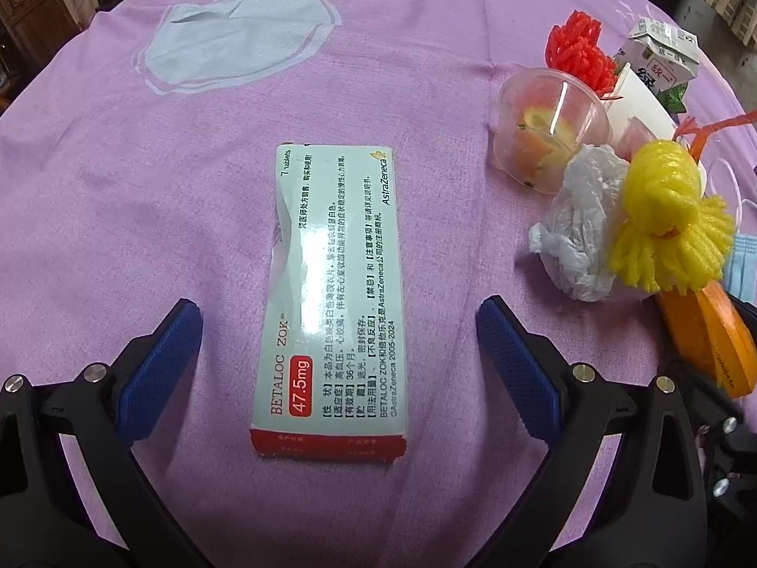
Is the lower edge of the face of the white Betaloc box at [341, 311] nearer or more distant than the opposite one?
Nearer
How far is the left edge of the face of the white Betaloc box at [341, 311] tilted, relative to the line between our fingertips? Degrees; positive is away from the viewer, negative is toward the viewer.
1
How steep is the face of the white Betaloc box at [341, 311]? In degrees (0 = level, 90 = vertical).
1°
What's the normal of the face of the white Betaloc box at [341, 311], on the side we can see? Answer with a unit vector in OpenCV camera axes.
[0.09, -0.32, -0.94]
